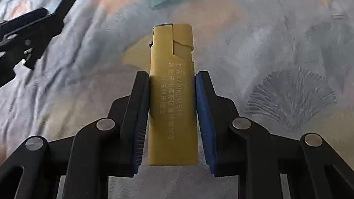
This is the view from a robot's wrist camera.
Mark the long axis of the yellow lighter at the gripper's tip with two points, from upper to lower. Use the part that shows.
173,23 and 172,165
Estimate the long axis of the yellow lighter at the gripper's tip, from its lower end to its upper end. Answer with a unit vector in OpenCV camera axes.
[-0.01, -0.95, 0.30]
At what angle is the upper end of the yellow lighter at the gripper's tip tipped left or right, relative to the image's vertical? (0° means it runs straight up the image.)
0 degrees
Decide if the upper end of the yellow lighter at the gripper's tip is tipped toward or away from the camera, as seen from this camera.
Away from the camera
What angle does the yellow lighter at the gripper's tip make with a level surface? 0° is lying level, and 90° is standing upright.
3 degrees
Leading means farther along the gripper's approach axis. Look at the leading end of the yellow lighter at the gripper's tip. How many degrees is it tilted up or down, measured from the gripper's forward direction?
38 degrees up
